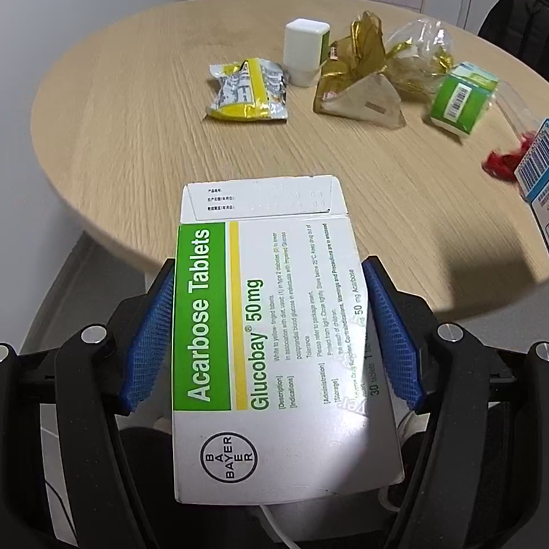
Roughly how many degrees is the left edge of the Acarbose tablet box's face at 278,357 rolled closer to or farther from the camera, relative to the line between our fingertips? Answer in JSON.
{"direction": "none", "degrees": 0}
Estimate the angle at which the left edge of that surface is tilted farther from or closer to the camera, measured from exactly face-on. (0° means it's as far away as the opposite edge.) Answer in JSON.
{"direction": "closer", "degrees": 2}
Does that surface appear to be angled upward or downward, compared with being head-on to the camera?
Up.
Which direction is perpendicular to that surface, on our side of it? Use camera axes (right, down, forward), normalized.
(0.03, -0.45, -0.89)
